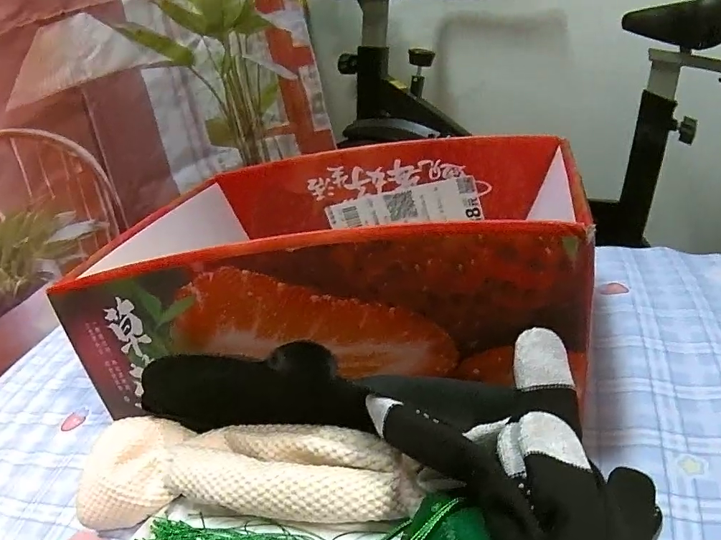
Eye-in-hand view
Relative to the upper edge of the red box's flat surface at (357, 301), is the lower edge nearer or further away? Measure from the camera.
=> further away
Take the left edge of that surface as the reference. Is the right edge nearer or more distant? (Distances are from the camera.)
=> nearer
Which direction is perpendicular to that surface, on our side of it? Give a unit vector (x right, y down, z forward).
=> [-0.29, 0.40, -0.87]
